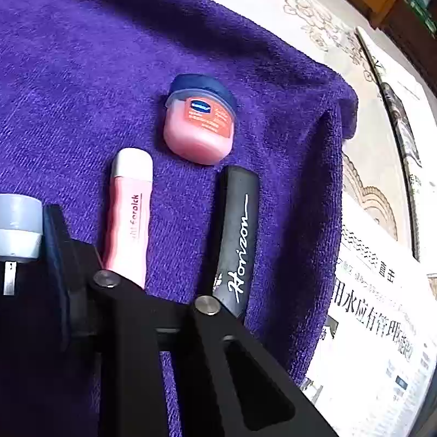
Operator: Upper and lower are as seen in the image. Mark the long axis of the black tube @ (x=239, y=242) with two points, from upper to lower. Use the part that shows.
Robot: (x=241, y=165) and (x=228, y=317)
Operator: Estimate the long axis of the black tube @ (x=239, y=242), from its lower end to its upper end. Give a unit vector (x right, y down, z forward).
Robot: x=0.04, y=-0.93, z=0.35
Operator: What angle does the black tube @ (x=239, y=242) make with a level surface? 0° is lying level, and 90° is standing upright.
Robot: 0 degrees.
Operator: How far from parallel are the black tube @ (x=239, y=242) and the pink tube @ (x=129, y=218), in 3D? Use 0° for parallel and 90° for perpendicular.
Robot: 7 degrees.
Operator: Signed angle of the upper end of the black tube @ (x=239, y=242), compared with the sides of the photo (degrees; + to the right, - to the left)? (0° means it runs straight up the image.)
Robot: 5
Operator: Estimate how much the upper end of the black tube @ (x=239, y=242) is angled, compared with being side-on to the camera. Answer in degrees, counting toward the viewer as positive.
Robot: -18
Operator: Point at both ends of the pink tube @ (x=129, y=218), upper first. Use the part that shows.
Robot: (x=133, y=148) and (x=122, y=287)
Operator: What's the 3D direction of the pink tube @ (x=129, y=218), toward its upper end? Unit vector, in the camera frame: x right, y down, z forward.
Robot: x=-0.05, y=-0.96, z=0.27
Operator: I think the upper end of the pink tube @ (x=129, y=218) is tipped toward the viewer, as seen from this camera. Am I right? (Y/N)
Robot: N
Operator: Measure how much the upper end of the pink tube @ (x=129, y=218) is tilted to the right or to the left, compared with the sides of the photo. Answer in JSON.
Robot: {"direction": "right", "degrees": 4}
